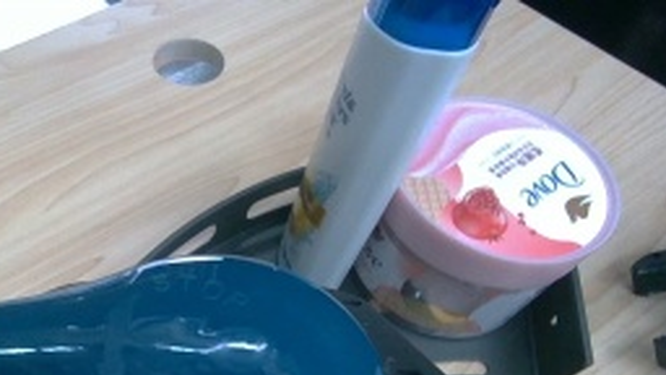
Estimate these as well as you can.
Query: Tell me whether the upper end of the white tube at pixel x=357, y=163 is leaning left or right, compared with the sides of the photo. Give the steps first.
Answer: Ends: upper x=415, y=27; lower x=307, y=280
Result: right
